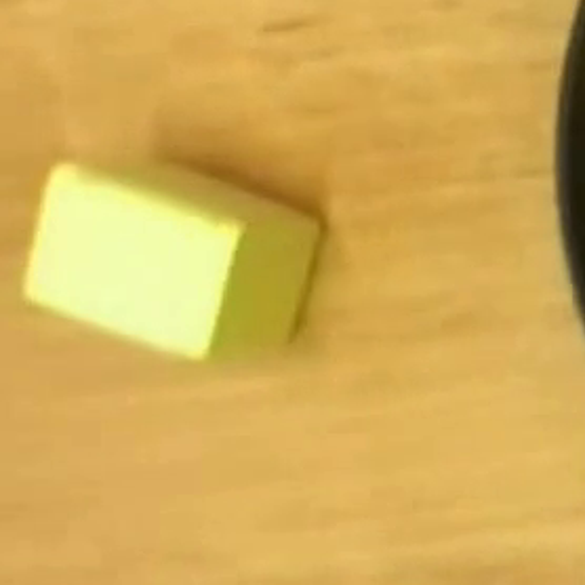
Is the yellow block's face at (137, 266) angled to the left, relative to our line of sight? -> Yes.
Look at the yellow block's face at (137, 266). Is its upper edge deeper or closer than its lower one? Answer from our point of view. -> Closer.
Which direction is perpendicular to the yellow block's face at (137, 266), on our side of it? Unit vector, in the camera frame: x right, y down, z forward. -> [-0.51, 0.24, -0.83]
